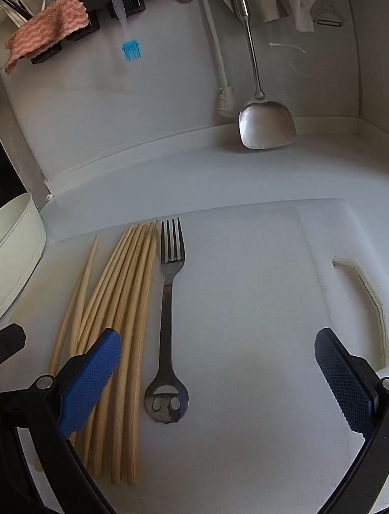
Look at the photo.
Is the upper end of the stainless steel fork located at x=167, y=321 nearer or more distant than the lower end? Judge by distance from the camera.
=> more distant
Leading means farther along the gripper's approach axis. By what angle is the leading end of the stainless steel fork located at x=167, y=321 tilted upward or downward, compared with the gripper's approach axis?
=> upward by 33 degrees
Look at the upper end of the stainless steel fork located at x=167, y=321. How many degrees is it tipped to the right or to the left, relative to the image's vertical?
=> to the right by 3 degrees
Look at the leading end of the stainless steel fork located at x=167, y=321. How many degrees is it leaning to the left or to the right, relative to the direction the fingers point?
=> to the left by 5 degrees
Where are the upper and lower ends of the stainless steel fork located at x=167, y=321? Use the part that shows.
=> x=175, y=218 and x=165, y=423
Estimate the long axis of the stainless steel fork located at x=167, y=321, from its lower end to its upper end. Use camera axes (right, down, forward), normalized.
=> [-0.01, -0.70, 0.71]
